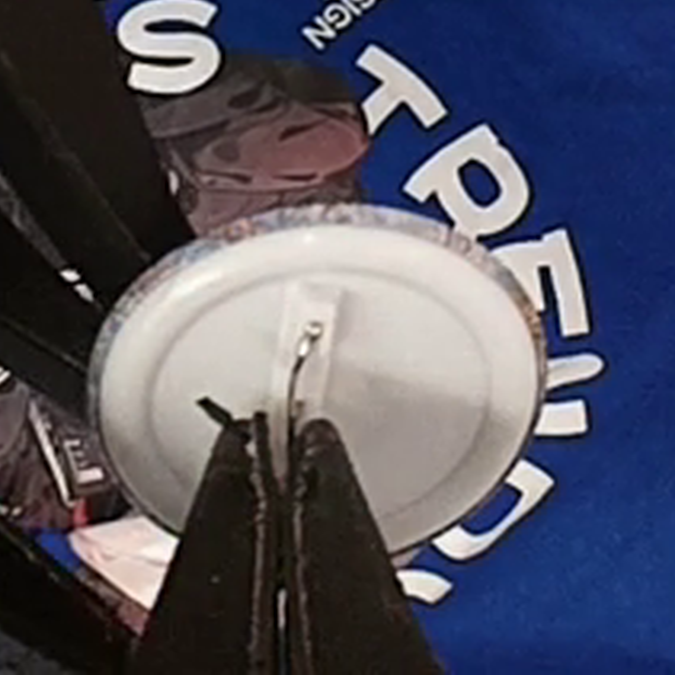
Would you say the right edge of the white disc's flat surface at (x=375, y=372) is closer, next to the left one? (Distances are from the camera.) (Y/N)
N
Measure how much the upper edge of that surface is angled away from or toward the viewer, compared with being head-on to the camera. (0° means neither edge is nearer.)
toward by 35 degrees
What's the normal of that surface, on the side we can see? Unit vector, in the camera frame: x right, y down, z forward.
[0.11, 0.54, -0.83]
